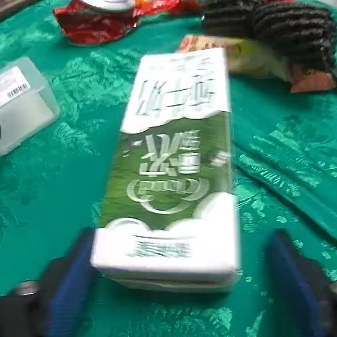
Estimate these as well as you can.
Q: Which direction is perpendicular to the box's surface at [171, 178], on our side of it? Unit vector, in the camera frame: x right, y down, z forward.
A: (-0.20, -0.57, -0.79)
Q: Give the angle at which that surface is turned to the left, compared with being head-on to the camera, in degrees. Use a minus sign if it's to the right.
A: 13
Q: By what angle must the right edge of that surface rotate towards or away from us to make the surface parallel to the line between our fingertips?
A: Turn it 10 degrees away from us.
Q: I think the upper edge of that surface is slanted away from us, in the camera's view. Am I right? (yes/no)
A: Yes.
